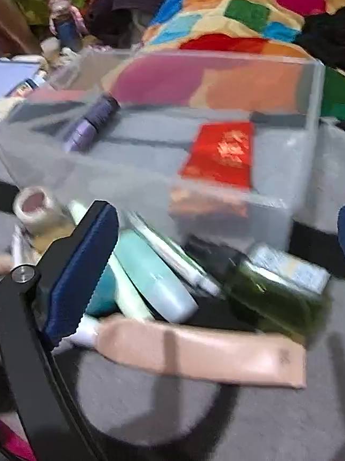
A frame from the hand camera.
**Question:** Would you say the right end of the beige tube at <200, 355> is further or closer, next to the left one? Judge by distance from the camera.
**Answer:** Closer

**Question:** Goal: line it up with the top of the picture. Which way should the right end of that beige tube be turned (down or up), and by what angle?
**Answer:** Turn it 9 degrees up

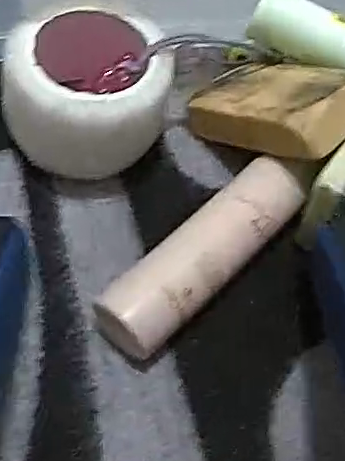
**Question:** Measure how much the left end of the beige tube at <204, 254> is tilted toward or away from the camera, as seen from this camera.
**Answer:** 24 degrees toward the camera

